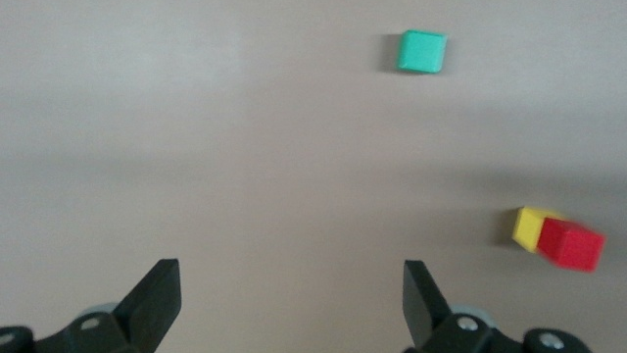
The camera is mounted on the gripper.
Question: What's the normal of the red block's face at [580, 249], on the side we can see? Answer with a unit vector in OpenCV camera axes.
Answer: x=-0.18, y=0.21, z=-0.96

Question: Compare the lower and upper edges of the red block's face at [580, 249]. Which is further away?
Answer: the lower edge

